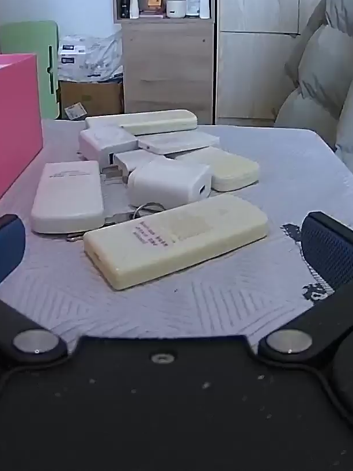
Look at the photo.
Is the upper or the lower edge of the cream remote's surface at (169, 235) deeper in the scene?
Upper
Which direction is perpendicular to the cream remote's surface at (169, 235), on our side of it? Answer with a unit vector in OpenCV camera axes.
[0.01, -0.83, -0.55]
